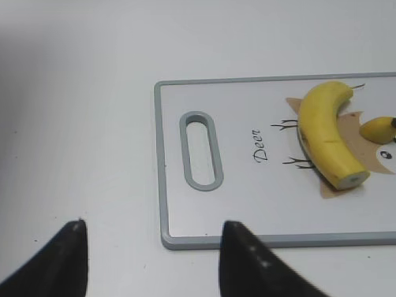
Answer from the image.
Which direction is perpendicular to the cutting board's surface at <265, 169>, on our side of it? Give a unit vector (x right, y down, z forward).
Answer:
x=0.07, y=-0.63, z=-0.78
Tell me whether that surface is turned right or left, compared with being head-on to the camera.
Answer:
right
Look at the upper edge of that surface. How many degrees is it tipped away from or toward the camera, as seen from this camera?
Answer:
away from the camera by 37 degrees
